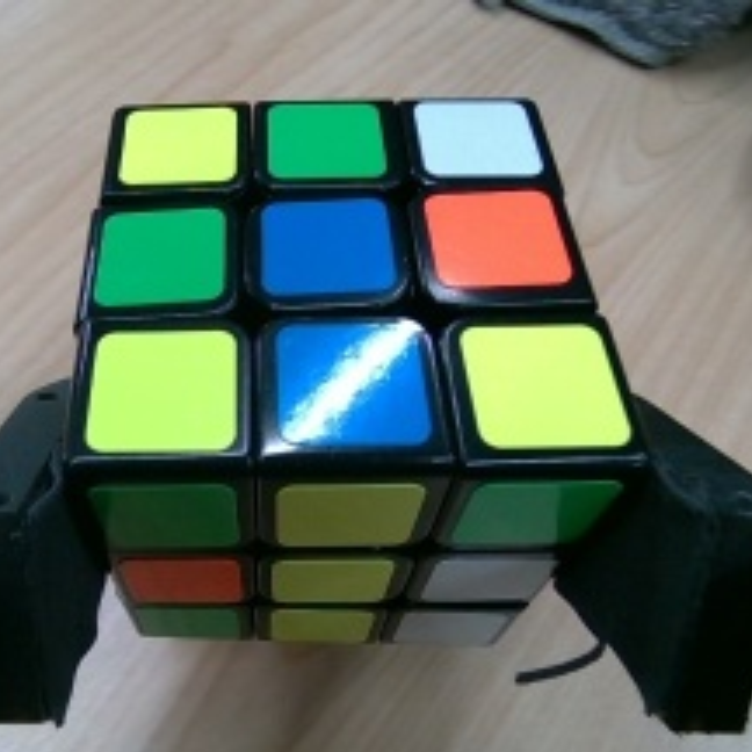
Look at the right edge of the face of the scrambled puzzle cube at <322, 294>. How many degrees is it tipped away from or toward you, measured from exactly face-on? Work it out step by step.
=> Normal (right, down, forward): [0.11, -0.54, -0.83]
Result: Away by 3 degrees.
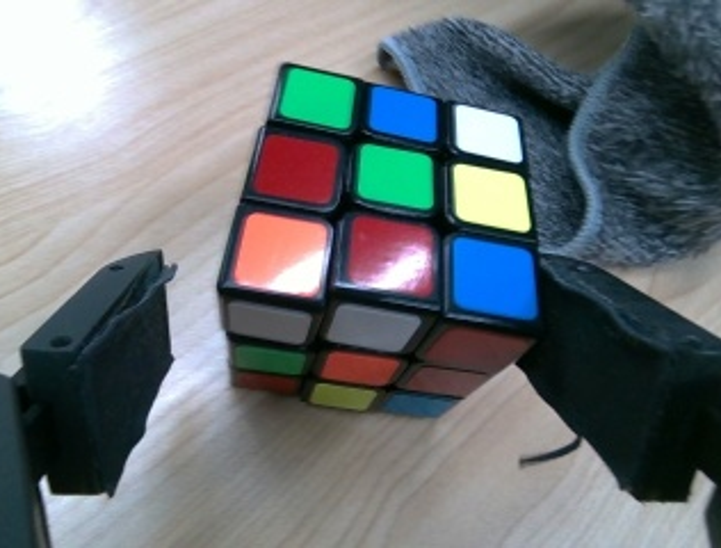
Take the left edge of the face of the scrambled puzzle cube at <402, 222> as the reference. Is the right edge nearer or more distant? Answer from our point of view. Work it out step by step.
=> Normal (right, down, forward): [0.22, -0.44, -0.87]
Result: More distant.
